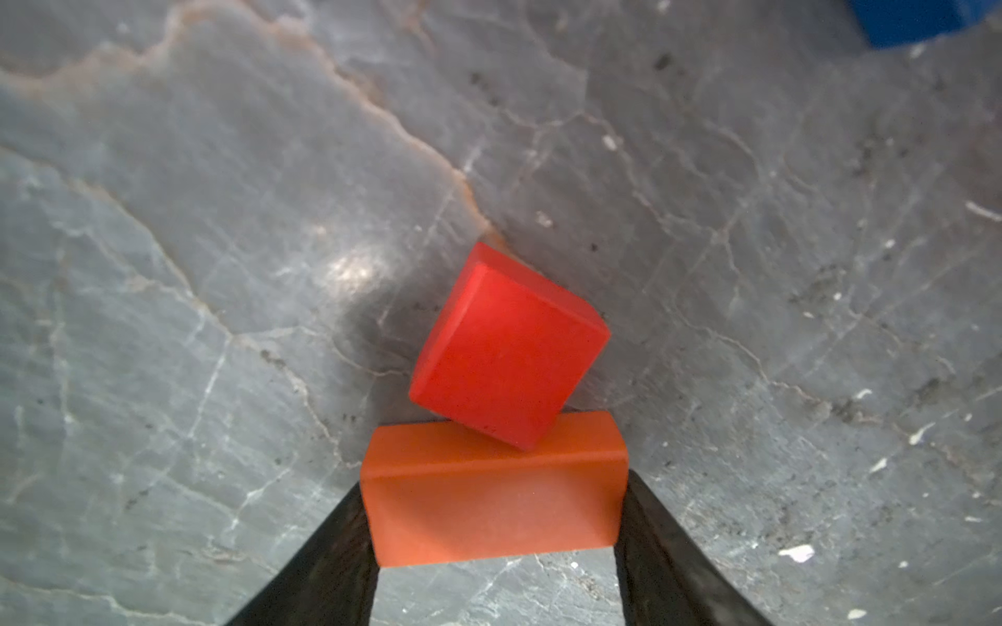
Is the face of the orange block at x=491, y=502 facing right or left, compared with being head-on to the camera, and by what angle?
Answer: Right by 2°
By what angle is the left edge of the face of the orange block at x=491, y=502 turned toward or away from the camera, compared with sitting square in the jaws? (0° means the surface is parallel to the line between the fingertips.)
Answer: Toward the camera by 2°
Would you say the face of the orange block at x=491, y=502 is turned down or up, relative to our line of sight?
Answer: Down
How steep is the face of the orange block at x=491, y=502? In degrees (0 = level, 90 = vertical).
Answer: 3°
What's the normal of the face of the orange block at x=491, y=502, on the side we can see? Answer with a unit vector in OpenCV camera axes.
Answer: [0.05, 0.37, -0.93]
